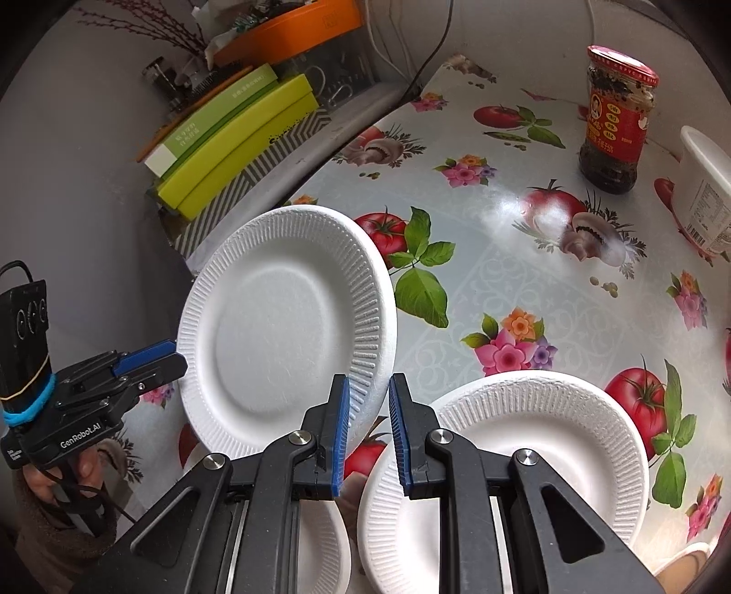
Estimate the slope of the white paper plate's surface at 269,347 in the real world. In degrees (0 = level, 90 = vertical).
8°
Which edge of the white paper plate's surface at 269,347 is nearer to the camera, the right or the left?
the right edge
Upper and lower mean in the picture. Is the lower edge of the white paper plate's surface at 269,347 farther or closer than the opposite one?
closer
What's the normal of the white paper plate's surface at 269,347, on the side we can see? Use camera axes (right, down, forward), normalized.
[-0.35, -0.33, -0.88]
